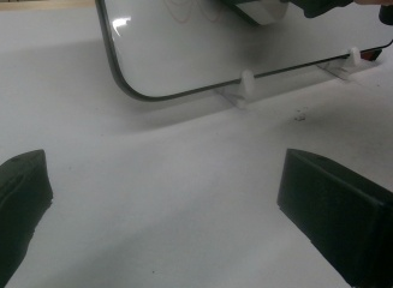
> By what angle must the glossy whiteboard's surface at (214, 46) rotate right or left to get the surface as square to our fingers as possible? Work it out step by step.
Normal (right, down, forward): (0.59, 0.07, -0.80)
Fingers: (-0.21, -0.30, 0.93)
Result: turn it left by 24°
